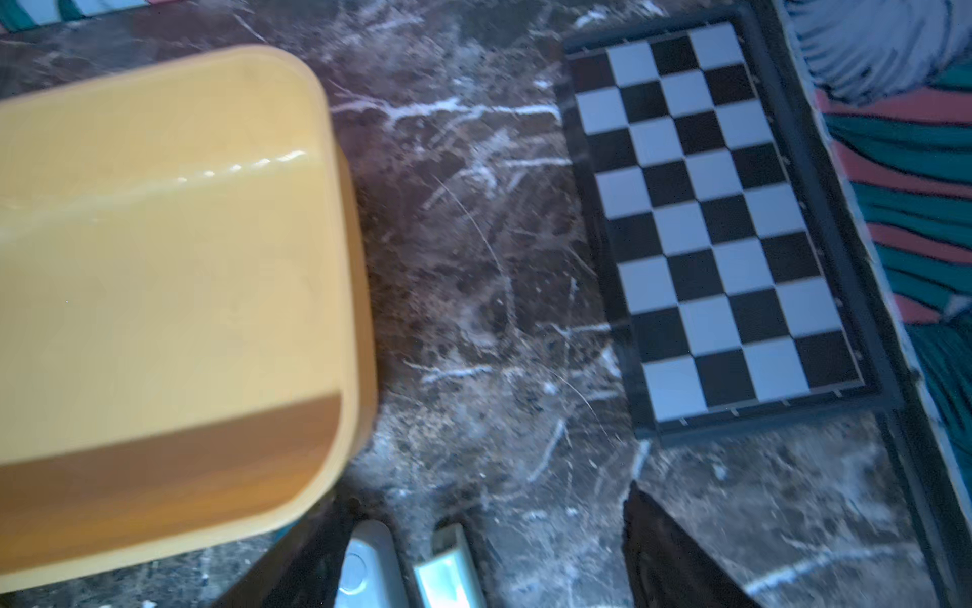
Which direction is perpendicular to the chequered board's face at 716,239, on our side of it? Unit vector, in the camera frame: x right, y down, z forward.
x=-0.05, y=-0.22, z=-0.97
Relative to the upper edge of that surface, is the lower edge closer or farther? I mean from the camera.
Closer
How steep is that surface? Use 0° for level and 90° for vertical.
1 deg
